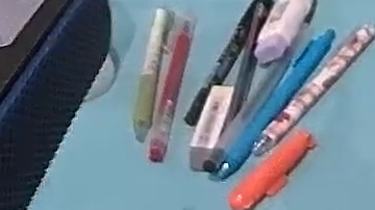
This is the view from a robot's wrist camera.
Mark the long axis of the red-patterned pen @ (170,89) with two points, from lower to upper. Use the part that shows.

(154,162) and (187,16)

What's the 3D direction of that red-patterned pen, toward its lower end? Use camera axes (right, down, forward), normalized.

(-0.15, 0.74, -0.66)

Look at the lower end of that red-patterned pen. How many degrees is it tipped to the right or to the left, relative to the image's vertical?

To the left by 13 degrees.

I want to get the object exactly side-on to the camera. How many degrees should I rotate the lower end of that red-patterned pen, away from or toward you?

Turn it away from me by 43 degrees.

